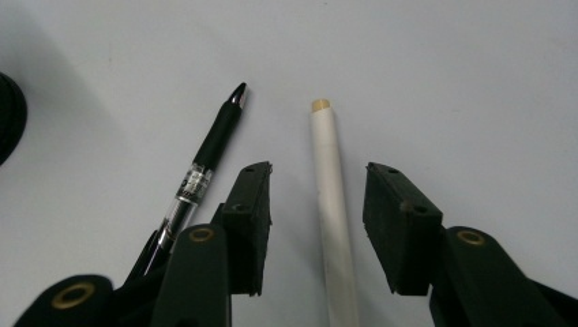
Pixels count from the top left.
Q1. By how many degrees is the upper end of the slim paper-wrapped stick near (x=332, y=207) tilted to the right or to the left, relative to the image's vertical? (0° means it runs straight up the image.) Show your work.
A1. Ends: upper (x=320, y=99); lower (x=344, y=326)
Result: 6 deg left.

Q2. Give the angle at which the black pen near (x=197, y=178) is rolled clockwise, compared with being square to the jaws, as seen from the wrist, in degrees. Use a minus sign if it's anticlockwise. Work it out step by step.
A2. Ends: upper (x=246, y=85); lower (x=141, y=285)
Axis, lower to upper (right, down, forward): (0.37, -0.87, 0.33)
Fingers: (-0.01, -0.31, 0.95)
Result: 27

